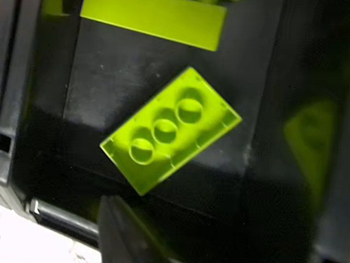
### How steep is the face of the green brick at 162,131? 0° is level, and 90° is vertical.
5 degrees

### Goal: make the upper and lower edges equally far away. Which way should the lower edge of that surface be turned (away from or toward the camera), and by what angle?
turn it 9 degrees toward the camera

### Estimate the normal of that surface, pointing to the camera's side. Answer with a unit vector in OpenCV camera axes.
[-0.03, 0.16, -0.99]

